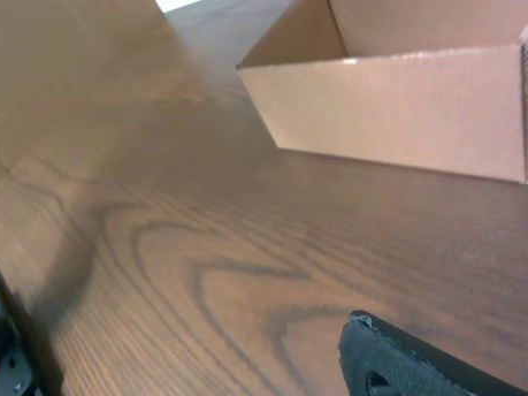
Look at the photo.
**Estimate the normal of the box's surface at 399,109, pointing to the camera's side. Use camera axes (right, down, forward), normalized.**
[-0.55, 0.75, -0.37]

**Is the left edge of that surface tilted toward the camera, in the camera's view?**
No

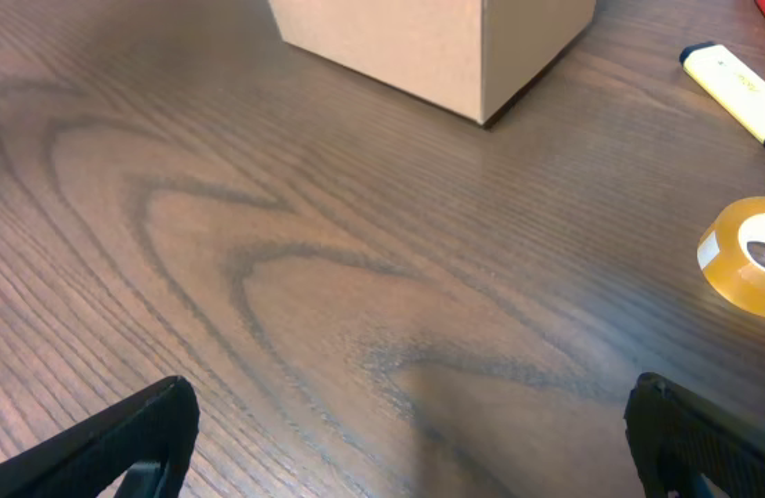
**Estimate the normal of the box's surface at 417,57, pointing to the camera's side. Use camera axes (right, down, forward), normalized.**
[-0.62, 0.70, -0.36]

